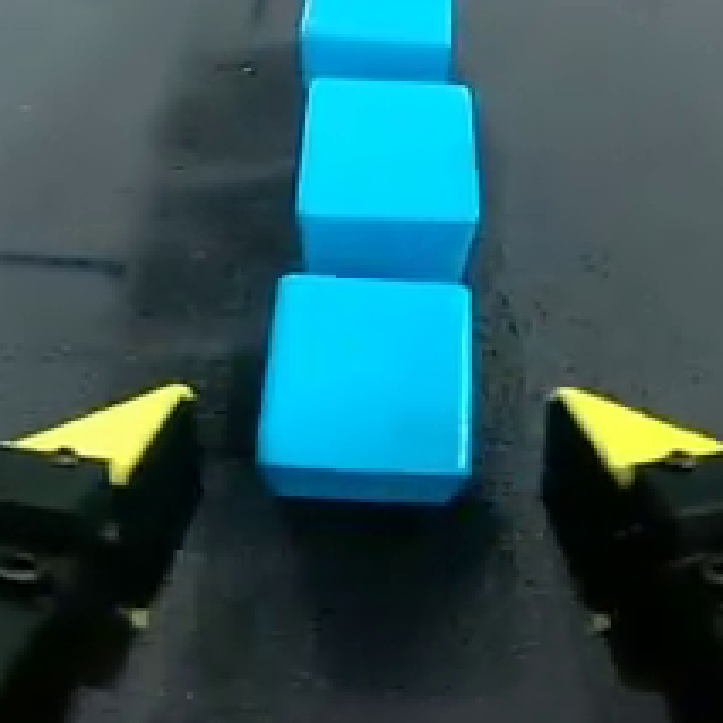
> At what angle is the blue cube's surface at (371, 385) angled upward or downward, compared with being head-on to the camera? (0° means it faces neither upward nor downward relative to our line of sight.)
19° up
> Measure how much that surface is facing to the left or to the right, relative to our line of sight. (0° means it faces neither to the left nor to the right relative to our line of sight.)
0°
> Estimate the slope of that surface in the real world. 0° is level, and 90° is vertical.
2°
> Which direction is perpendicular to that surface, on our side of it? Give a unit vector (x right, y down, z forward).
[-0.01, -0.35, -0.94]
